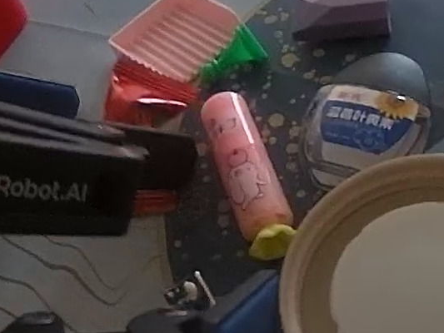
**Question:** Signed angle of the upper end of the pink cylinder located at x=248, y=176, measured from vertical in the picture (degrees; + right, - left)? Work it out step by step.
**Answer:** Ends: upper x=219, y=93; lower x=278, y=258
Result: -20

